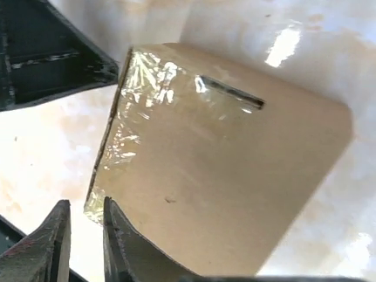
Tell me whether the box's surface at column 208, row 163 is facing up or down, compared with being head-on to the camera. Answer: Down
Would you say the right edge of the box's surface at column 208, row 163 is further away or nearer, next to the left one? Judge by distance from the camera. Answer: Nearer
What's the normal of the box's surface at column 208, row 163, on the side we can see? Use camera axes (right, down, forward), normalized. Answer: x=-0.33, y=0.24, z=-0.91
